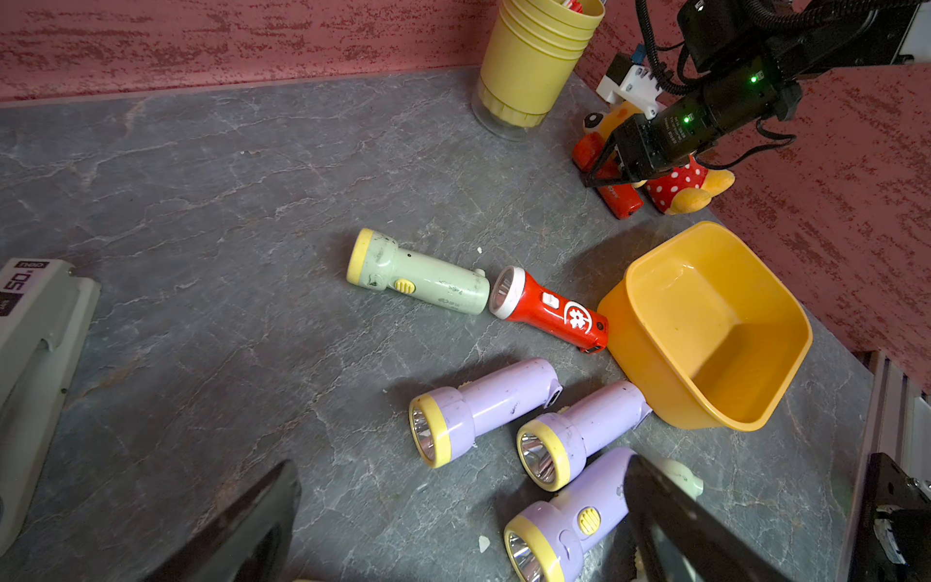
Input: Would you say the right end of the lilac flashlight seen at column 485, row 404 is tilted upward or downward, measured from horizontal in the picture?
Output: Up
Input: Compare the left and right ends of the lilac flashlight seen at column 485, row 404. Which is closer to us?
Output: Left
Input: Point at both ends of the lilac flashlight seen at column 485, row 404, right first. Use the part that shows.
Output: column 554, row 371 and column 414, row 439
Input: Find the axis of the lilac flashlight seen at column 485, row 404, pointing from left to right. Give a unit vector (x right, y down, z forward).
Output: (0.81, -0.18, 0.56)
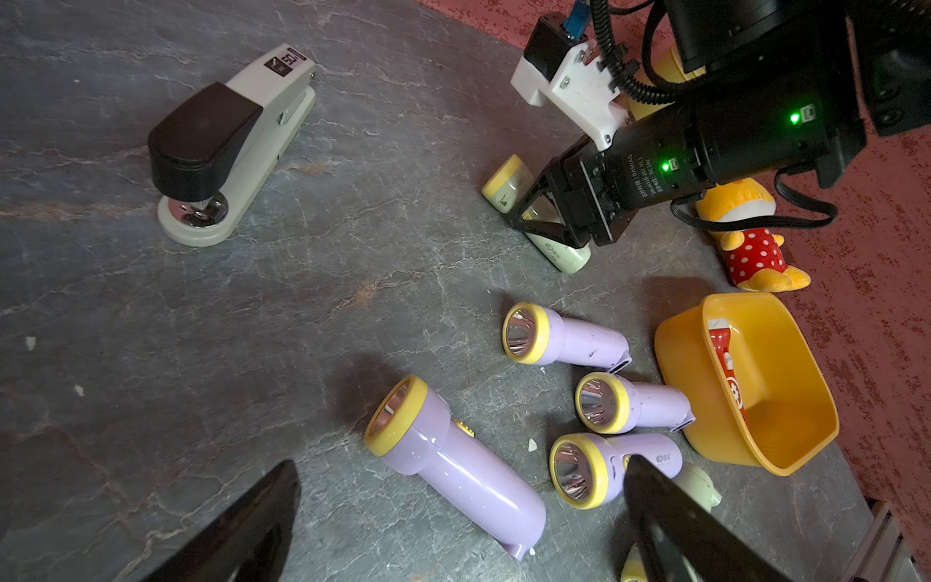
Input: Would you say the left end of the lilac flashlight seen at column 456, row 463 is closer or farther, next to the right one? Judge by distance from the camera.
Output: Closer
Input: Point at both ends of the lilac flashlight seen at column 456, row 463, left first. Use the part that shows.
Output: column 383, row 399 and column 540, row 537
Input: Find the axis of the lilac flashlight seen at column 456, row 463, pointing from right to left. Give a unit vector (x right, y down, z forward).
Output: (-0.69, -0.69, -0.24)
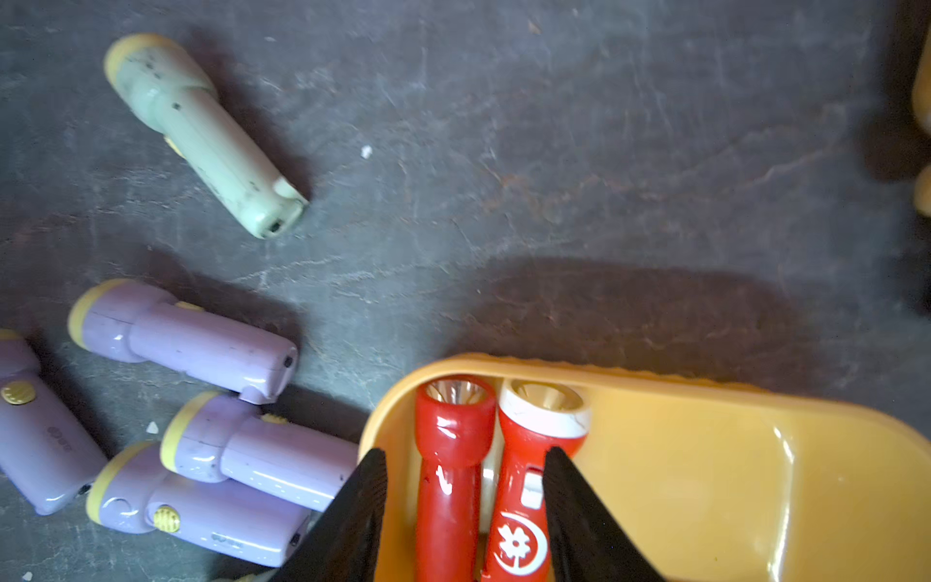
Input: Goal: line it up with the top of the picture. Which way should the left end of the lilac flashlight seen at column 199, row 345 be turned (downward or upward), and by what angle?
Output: Turn it down by 21°
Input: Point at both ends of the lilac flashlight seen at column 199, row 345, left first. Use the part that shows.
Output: column 78, row 299 and column 290, row 379
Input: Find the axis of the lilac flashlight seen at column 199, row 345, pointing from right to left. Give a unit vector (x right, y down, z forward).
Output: (-0.95, -0.31, 0.02)
